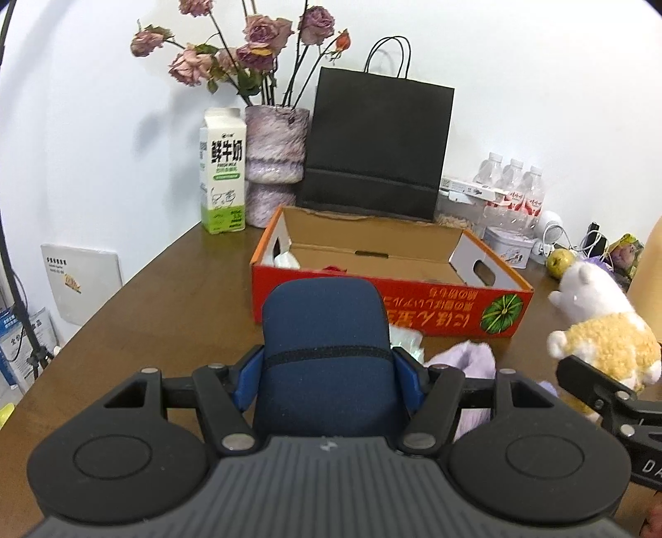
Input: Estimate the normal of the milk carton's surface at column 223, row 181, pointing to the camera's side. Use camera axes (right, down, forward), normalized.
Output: (0.57, 0.40, -0.72)
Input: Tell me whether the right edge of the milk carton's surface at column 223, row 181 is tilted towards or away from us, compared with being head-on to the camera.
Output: away from us
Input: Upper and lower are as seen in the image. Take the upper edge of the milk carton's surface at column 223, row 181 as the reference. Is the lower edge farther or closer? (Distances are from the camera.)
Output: farther
